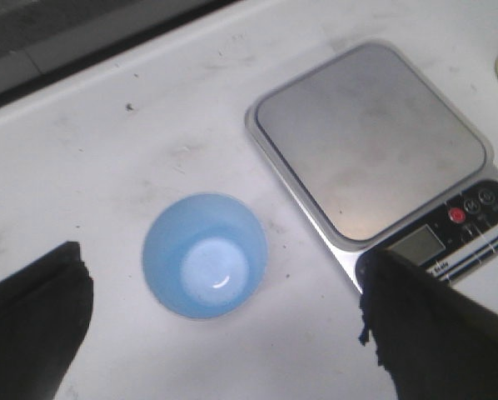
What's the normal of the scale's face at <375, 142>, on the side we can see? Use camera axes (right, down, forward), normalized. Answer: (0.01, -0.31, -0.95)
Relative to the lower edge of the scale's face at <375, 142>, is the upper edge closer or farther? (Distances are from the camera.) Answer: farther
